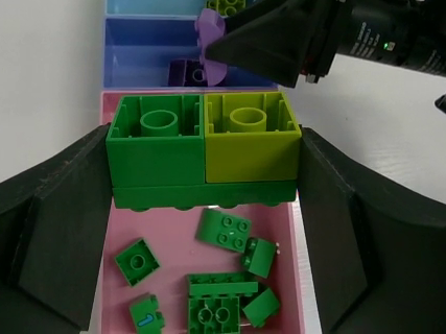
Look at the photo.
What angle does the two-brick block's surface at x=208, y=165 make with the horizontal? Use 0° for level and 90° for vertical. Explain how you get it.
Normal (right, down, forward): x=0.06, y=0.61, z=-0.79
Up: x=0.17, y=-0.13, z=-0.98
Result: 45°
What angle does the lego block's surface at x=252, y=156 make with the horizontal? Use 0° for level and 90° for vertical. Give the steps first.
Normal (right, down, forward): x=0.05, y=0.59, z=-0.80
Up: x=0.17, y=-0.13, z=-0.98
Result: 44°
